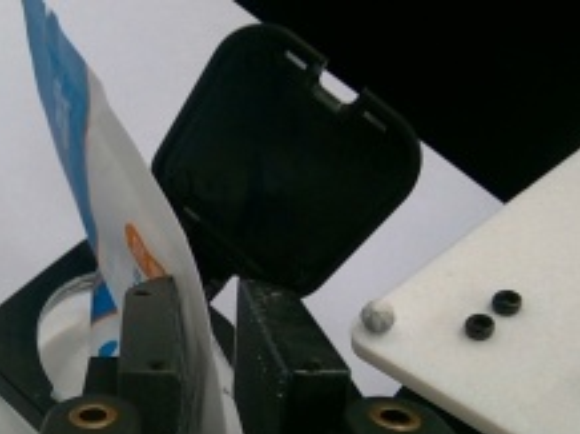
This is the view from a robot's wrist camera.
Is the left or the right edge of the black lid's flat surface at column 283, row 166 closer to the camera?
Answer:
Right.
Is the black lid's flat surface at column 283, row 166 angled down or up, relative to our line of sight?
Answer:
Down.
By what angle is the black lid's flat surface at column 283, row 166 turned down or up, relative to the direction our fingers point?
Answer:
Down by 13 degrees.
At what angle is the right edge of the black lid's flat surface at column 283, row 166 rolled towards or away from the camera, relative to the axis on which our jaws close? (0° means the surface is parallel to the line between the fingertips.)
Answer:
Towards by 29 degrees.
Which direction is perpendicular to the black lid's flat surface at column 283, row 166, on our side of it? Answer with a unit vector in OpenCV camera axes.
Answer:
[-0.29, 0.30, -0.91]
